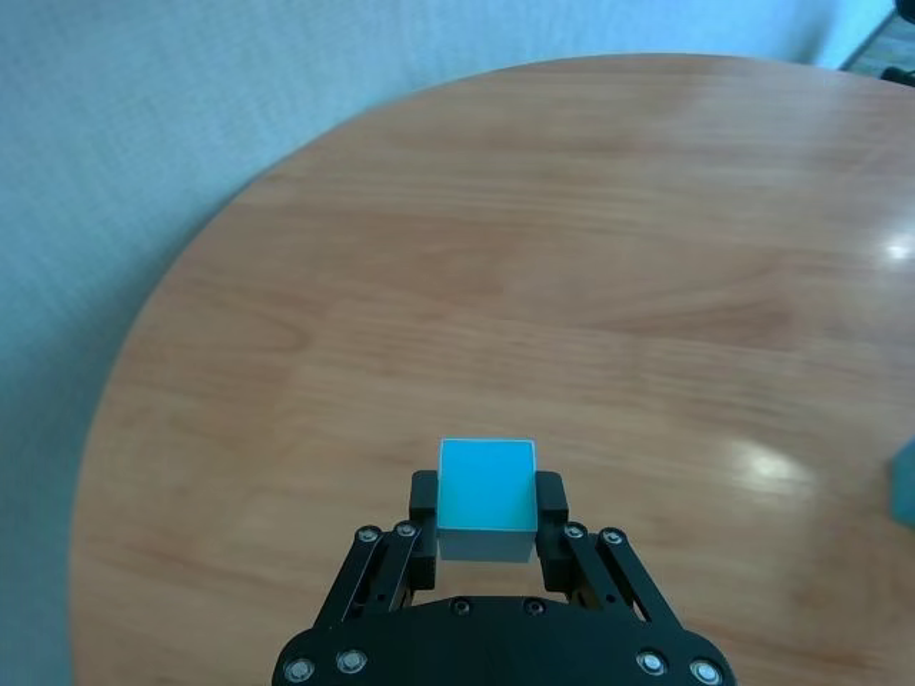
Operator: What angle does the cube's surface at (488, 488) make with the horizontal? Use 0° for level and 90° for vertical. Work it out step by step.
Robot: Normal (right, down, forward): (-0.03, -0.66, -0.75)
Up: (-0.08, -0.63, -0.77)
Result: 4 degrees
